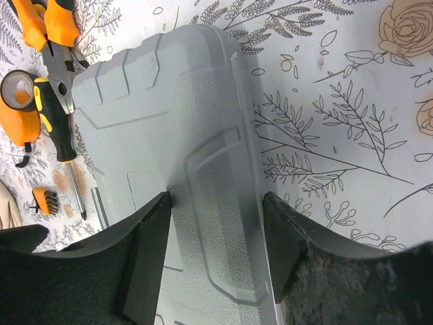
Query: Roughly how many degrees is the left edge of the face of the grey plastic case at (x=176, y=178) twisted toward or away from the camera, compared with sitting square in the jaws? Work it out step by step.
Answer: Normal (right, down, forward): [-0.54, 0.25, -0.80]
Line between the fingertips: [1.00, 0.00, -0.02]
Result: away from the camera by 32 degrees
